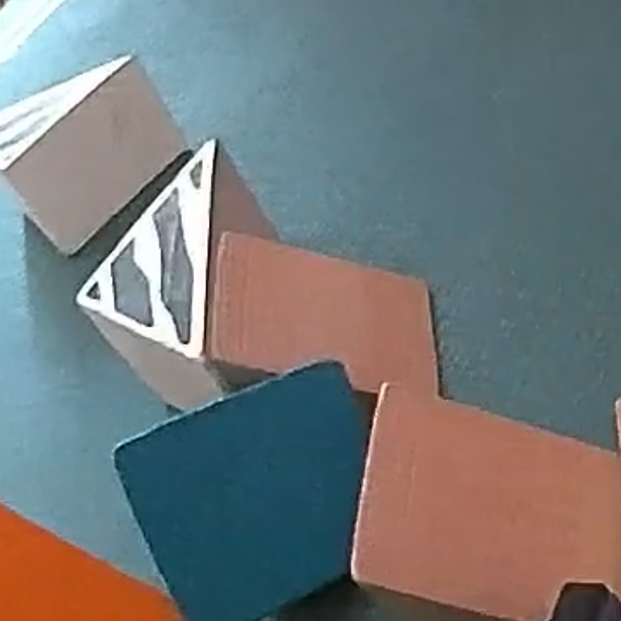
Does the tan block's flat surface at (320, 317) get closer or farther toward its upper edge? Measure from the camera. farther
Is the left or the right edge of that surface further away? right
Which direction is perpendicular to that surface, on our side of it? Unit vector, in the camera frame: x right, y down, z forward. [0.29, -0.67, -0.68]
